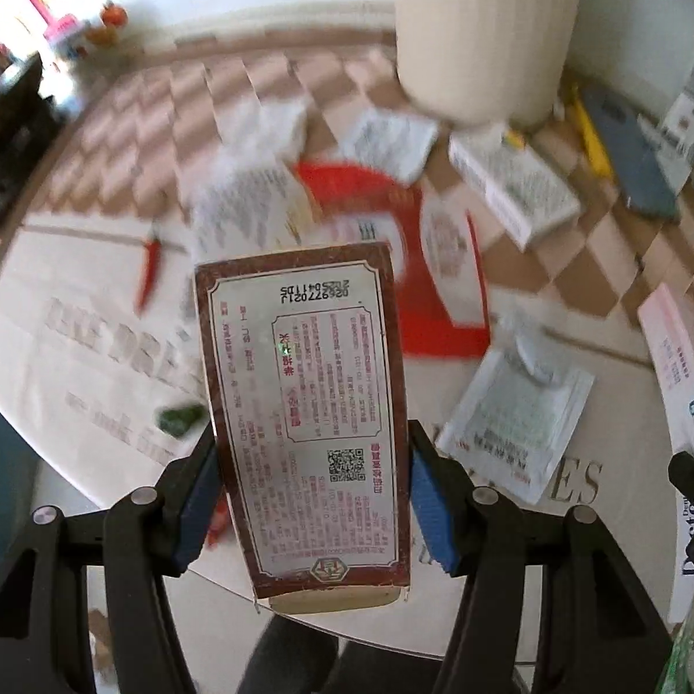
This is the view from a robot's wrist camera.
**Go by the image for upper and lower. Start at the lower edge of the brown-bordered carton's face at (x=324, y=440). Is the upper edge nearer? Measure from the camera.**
Yes

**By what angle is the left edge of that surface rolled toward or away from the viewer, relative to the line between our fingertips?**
1° away from the viewer

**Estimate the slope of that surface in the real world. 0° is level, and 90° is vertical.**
19°

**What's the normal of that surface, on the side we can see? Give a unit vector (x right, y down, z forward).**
x=0.10, y=0.08, z=-0.99

